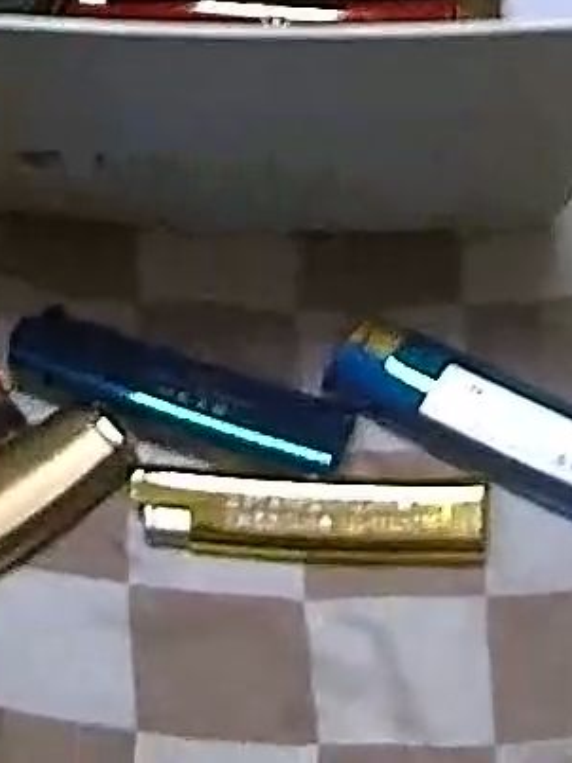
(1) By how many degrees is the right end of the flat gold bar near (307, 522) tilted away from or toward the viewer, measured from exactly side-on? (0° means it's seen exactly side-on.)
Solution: 4° toward.
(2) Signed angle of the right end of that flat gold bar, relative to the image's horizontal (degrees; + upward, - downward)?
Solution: -3
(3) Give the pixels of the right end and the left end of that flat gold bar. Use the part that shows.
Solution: (489, 524) and (125, 506)
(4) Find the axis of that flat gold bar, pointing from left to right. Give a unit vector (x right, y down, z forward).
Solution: [0.99, 0.05, -0.09]
